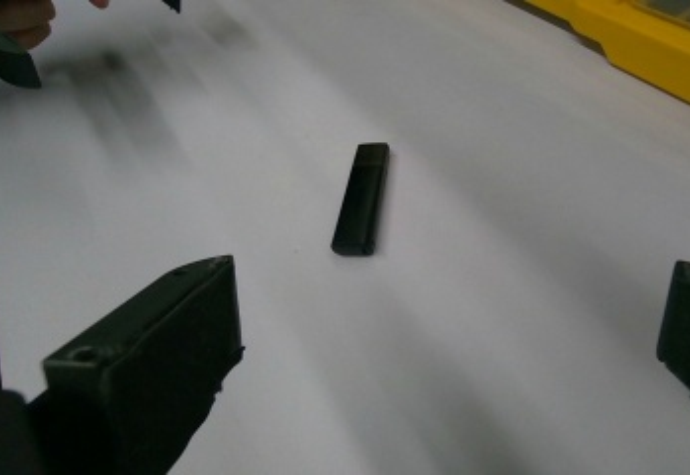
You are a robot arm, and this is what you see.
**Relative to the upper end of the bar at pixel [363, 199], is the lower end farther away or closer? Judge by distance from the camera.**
closer

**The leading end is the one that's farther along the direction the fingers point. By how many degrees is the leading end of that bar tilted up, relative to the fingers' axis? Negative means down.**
39

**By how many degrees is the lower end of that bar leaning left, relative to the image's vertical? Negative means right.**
13

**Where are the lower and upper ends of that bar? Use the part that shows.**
[350, 257] and [376, 140]

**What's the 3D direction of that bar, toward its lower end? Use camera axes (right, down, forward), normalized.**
x=-0.20, y=0.83, z=-0.53

